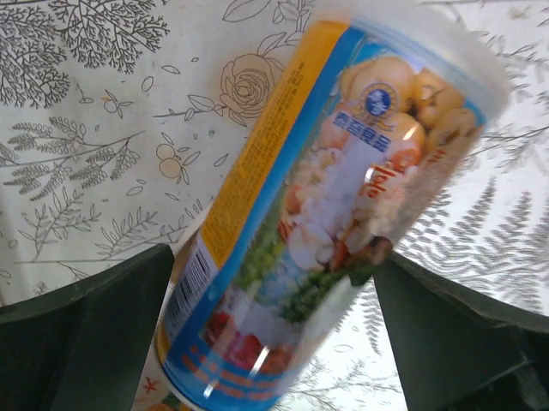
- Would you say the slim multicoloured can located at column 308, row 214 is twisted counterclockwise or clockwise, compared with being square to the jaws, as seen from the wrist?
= clockwise
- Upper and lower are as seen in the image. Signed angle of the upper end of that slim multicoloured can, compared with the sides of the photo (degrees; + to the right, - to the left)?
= 32
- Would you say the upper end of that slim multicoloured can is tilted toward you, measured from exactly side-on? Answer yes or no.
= yes
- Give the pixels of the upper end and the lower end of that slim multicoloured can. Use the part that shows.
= column 436, row 12 and column 187, row 405
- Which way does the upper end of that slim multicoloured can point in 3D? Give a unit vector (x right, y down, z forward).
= (0.49, -0.83, -0.28)
